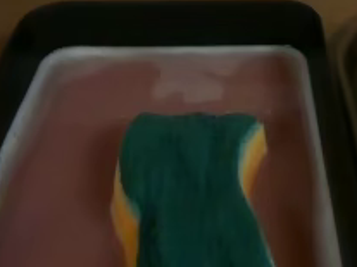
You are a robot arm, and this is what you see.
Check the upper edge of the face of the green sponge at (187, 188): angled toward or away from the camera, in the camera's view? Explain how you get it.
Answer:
Normal (right, down, forward): x=-0.08, y=-0.66, z=-0.75
Result: away
